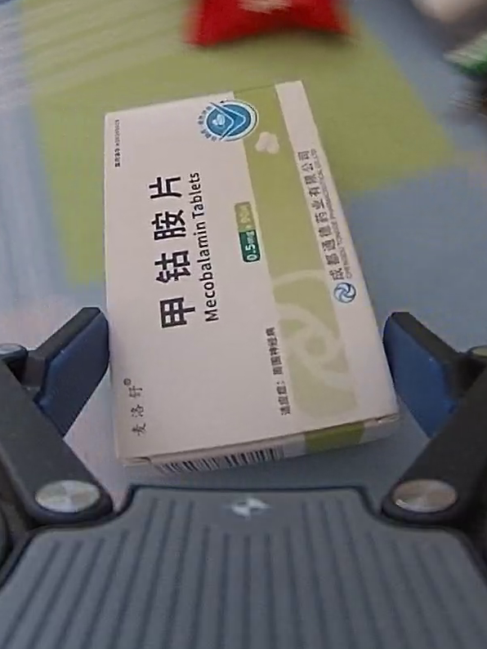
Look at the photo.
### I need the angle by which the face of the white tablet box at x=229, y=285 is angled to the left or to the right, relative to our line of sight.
Left by 3°.

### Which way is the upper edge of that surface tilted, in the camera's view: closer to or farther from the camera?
Farther.

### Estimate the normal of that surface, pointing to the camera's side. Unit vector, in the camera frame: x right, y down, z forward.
(-0.03, -0.31, -0.95)

